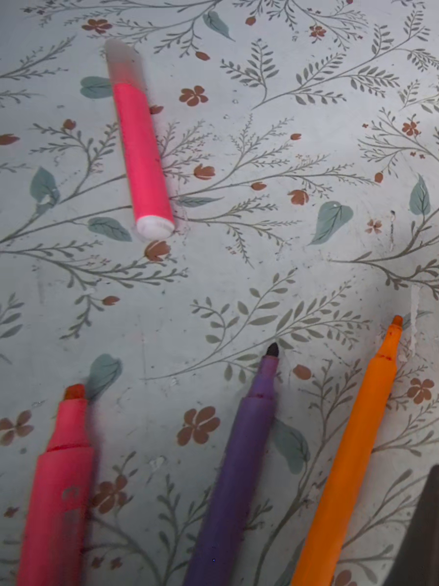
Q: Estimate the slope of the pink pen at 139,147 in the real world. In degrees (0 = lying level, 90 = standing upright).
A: 1 degree
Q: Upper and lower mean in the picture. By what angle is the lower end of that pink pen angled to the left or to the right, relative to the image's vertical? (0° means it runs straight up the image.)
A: To the right by 10 degrees
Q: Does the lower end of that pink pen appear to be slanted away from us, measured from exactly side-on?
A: No
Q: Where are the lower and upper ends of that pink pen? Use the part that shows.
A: 156,239 and 120,40
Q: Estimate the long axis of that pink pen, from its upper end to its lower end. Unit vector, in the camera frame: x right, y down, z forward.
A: (0.17, 0.86, -0.49)
